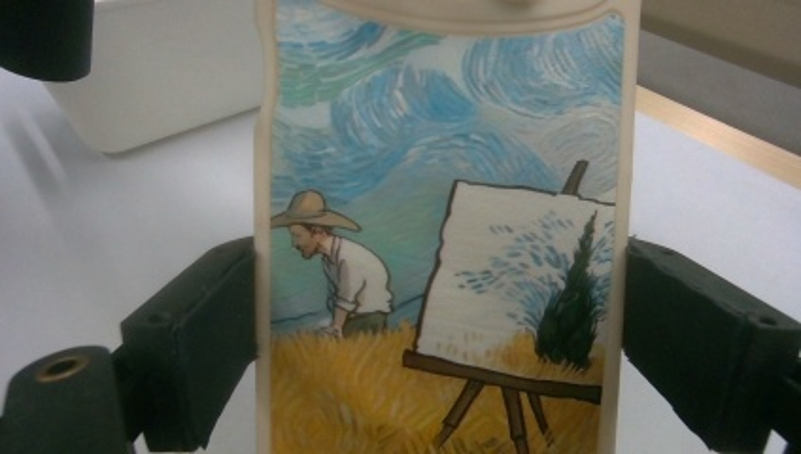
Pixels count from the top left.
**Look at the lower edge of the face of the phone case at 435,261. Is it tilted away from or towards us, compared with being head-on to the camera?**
Away.

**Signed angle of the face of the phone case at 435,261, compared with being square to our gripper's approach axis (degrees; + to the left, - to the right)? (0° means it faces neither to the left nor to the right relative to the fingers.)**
1

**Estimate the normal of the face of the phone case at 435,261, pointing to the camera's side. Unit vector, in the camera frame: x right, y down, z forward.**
[-0.01, 0.08, -1.00]

